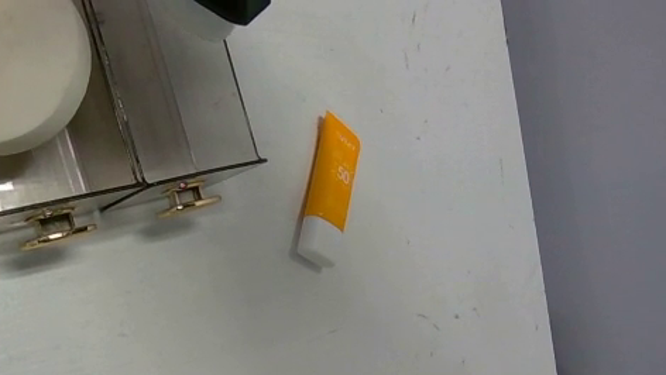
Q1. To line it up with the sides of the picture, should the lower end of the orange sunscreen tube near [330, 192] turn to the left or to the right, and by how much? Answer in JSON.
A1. {"turn": "right", "degrees": 11}

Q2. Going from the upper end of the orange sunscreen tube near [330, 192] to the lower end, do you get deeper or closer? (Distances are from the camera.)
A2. Closer.

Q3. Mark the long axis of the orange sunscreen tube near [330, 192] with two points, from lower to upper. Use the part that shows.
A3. [315, 265] and [345, 113]

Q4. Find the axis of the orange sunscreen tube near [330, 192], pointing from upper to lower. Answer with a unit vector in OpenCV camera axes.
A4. (-0.15, 0.84, -0.53)

